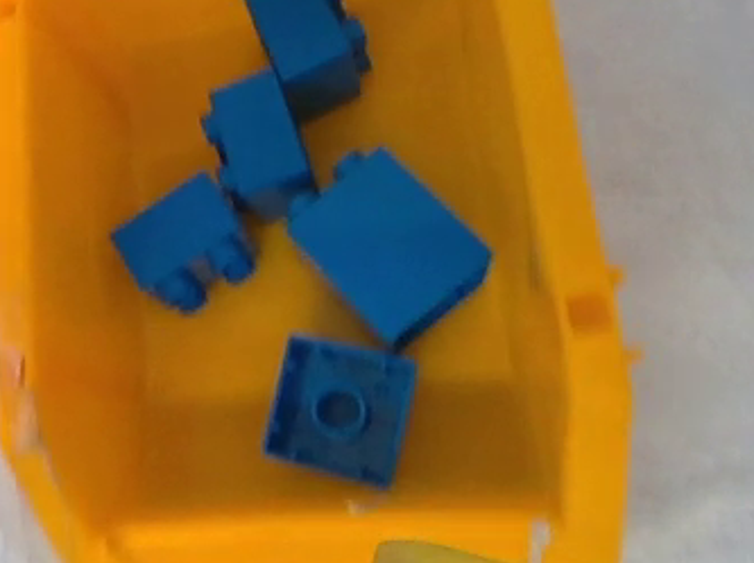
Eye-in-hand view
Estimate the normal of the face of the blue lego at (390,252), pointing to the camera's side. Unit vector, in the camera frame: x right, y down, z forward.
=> [-0.05, -0.20, -0.98]
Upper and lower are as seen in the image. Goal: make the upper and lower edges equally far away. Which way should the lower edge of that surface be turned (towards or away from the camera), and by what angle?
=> Turn it away from the camera by 14 degrees
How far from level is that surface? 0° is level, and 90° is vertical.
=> 1 degree
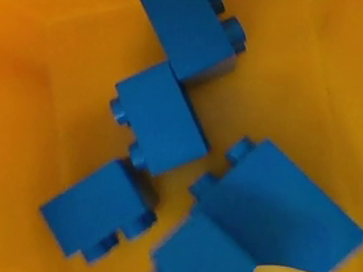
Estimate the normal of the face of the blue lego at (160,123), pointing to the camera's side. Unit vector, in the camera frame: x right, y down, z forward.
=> [-0.15, -0.02, -0.99]
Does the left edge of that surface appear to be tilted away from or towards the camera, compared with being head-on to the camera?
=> Away from the camera
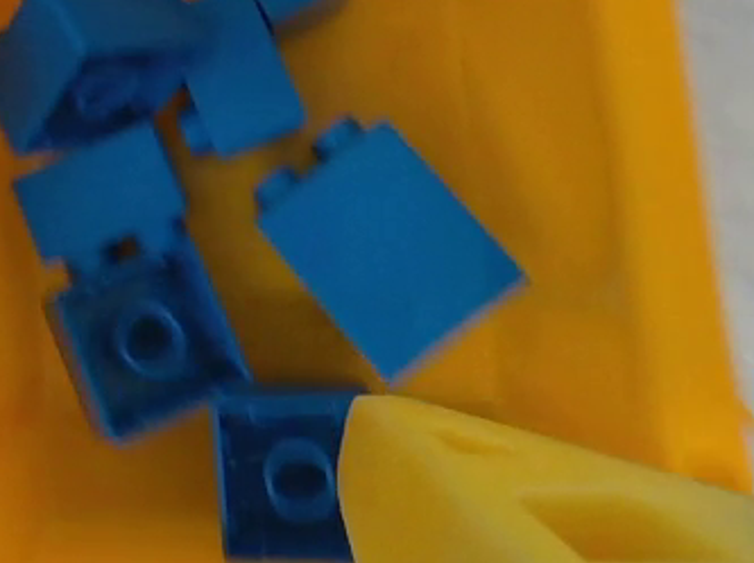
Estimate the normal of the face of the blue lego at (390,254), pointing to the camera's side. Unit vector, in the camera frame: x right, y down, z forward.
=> [0.14, 0.06, -0.99]
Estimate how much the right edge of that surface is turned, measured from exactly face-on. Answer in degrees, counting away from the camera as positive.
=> 9
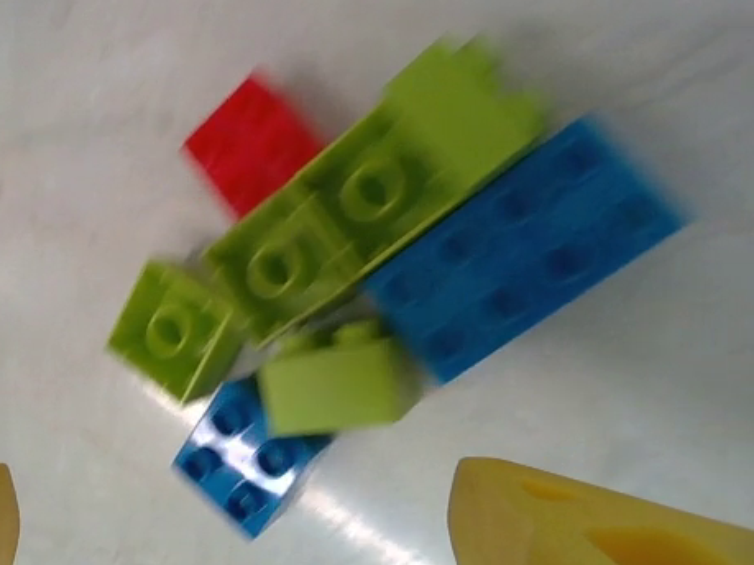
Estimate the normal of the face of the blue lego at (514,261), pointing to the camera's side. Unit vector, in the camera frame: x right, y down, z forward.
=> [-0.21, 0.02, -0.98]
